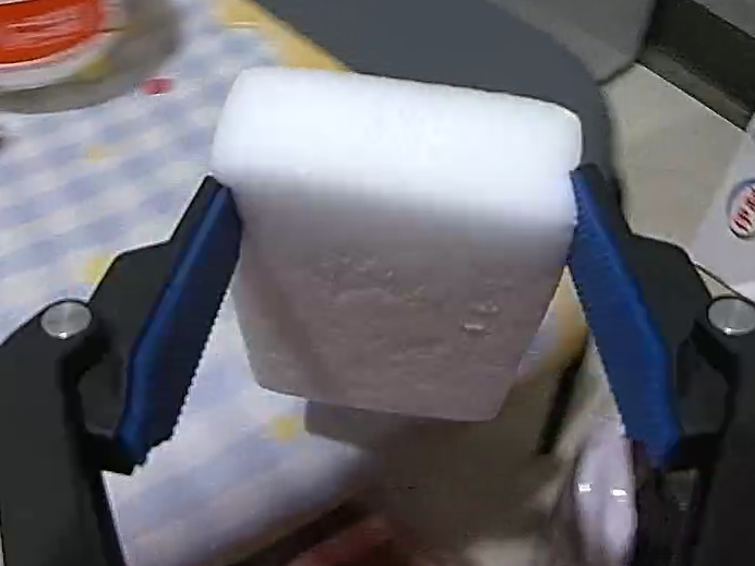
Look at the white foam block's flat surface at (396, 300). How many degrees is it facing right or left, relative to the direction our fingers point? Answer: 7 degrees left
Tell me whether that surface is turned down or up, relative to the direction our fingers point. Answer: down
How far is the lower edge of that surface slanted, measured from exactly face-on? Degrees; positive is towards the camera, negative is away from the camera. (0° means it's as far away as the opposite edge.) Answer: -59
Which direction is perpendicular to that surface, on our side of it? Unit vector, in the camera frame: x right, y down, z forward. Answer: x=-0.13, y=0.84, z=-0.53
